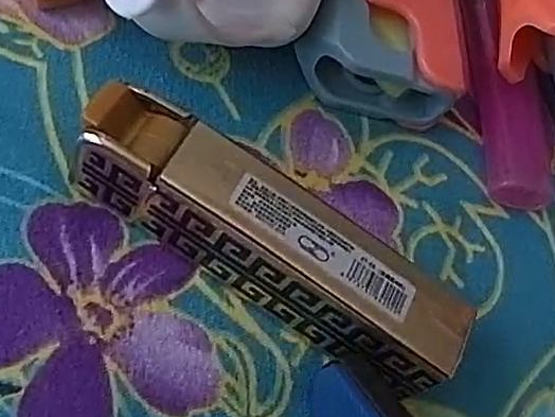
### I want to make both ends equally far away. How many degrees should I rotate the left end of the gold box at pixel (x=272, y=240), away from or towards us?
Turn it 7 deg away from us

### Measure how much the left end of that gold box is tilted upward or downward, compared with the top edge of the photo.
34 deg up

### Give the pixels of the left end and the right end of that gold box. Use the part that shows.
(x=80, y=117) and (x=458, y=367)

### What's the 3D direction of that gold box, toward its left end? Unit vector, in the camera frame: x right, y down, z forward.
(-0.84, -0.54, -0.08)

